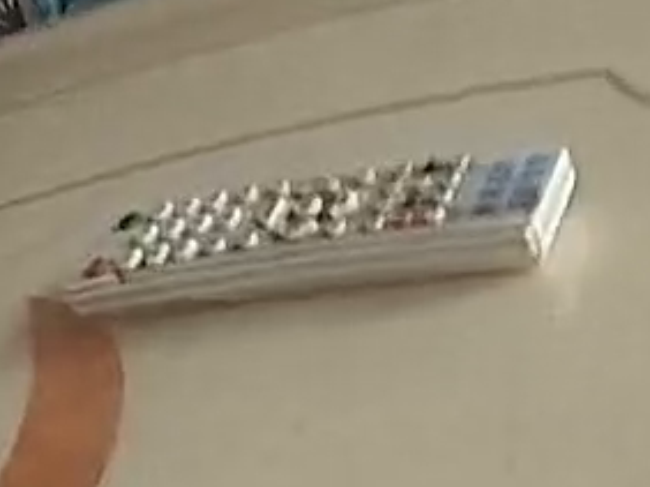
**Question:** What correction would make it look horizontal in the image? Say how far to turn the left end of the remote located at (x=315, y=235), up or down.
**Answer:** Turn it 9° up

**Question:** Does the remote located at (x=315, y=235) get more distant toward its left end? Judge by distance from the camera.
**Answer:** Yep

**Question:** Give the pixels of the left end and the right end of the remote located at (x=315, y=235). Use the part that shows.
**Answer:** (x=53, y=283) and (x=579, y=203)

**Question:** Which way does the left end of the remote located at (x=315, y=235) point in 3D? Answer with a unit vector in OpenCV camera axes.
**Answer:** x=-0.89, y=0.13, z=0.43

